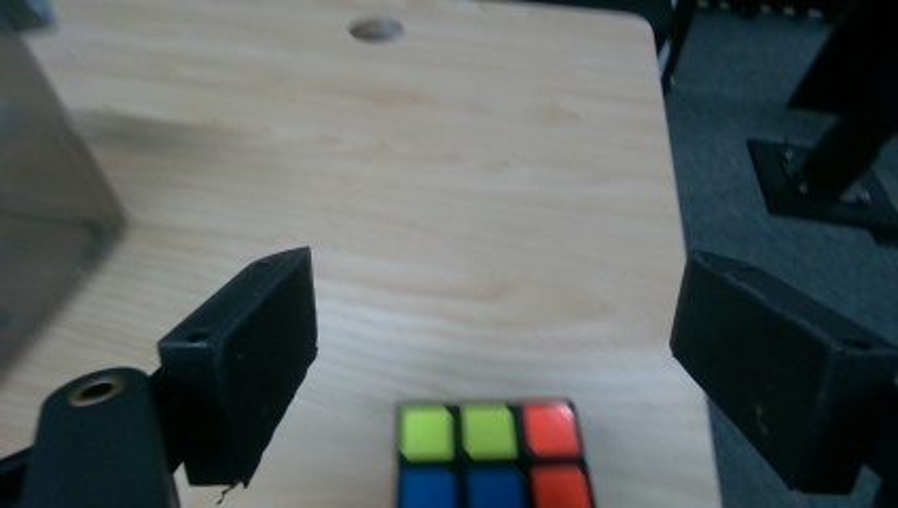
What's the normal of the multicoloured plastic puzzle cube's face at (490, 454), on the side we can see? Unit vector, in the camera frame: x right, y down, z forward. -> (0.04, -0.64, -0.76)
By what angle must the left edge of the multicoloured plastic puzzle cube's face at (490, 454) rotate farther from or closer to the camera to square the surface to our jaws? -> Turn it farther from the camera by 2 degrees.
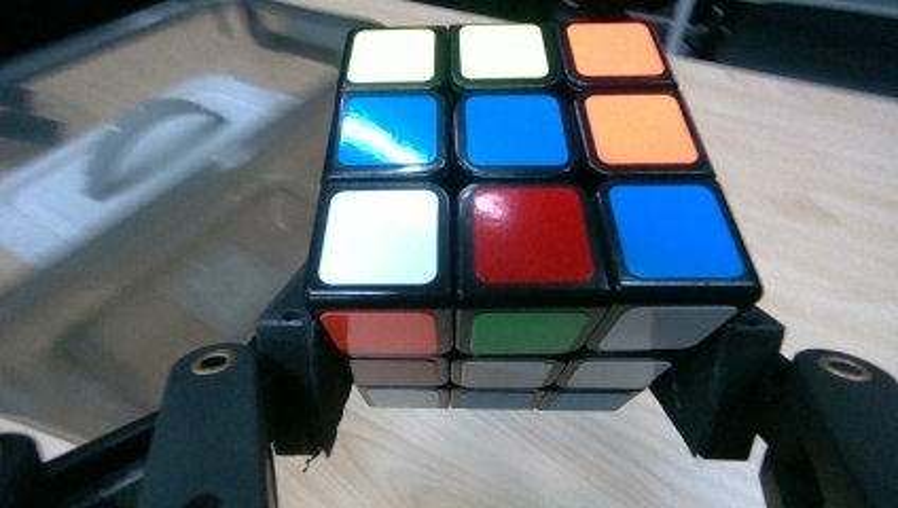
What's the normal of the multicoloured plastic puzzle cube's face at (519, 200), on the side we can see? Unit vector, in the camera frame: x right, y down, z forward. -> (-0.05, -0.45, -0.89)
